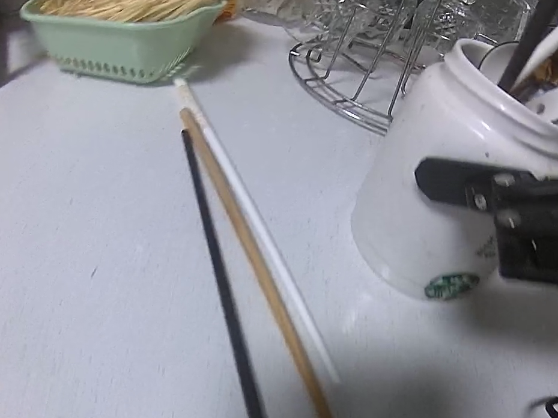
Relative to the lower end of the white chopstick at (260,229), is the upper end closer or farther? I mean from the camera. Farther
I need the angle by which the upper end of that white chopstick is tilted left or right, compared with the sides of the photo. 27 degrees left
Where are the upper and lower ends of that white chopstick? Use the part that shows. (178,77) and (337,385)
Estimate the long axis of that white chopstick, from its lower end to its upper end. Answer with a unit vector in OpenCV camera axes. [-0.39, -0.72, 0.58]
